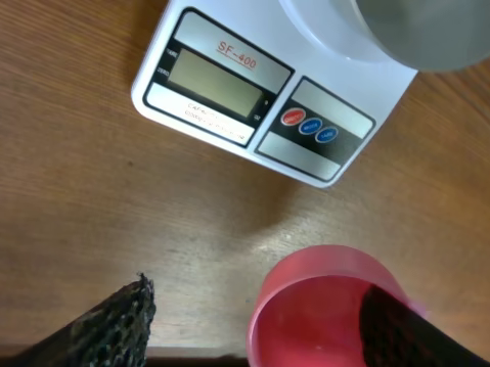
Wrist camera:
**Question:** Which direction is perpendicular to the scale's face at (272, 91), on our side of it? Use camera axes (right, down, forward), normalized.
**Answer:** (0.23, 0.57, -0.79)

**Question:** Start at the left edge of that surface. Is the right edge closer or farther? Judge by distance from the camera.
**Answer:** farther

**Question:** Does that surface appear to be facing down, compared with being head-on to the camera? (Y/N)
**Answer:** Y

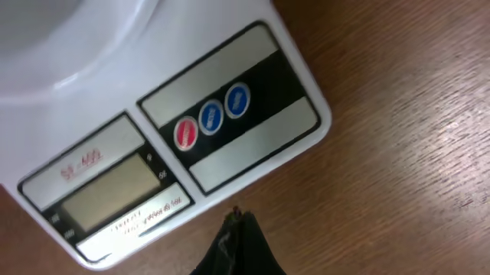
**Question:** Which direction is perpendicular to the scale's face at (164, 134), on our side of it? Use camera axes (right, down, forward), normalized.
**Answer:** (0.02, 0.23, -0.97)

